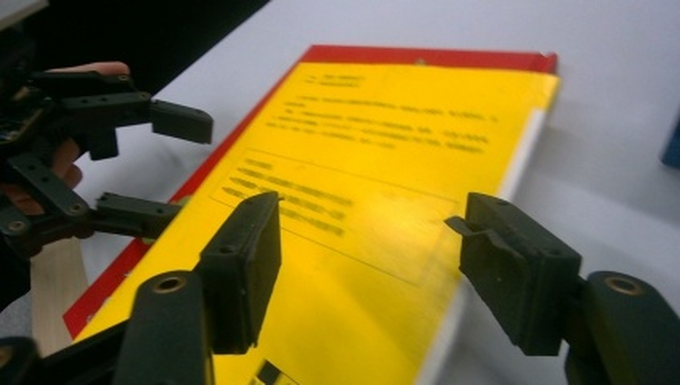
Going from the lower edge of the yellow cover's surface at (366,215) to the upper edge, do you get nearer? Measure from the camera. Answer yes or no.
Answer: no
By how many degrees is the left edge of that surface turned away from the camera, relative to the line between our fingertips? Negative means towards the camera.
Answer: 20
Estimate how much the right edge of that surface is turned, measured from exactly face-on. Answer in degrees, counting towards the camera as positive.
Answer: 18
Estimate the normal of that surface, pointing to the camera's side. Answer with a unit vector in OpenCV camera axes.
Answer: x=-0.34, y=-0.54, z=-0.77
